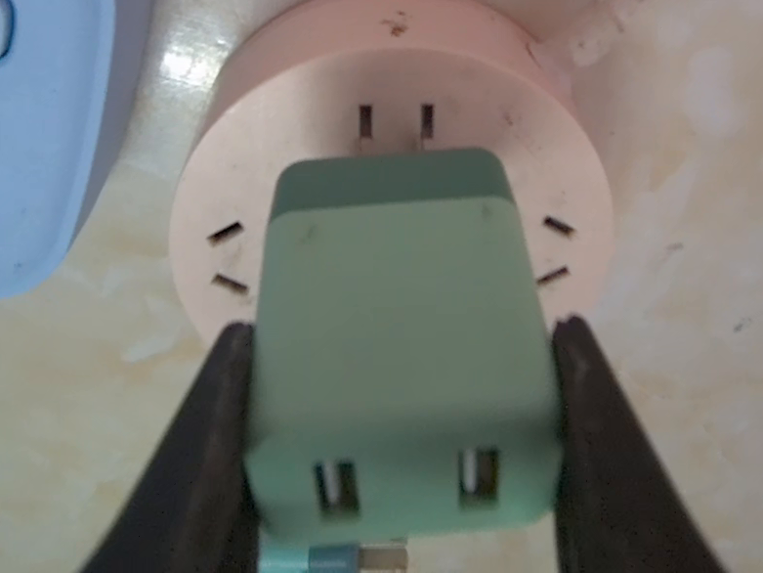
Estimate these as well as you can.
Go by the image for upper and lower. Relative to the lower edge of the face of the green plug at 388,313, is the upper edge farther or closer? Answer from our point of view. Farther.
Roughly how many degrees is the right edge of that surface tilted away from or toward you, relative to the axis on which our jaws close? 1° toward.
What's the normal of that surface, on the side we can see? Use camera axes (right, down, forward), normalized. [-0.04, -0.60, -0.80]
